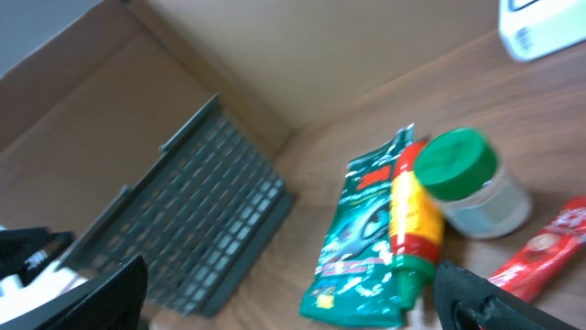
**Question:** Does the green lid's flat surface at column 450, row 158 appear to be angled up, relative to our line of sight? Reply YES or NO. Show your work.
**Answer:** Normal (right, down, forward): [-0.72, -0.63, -0.29]
Result: YES

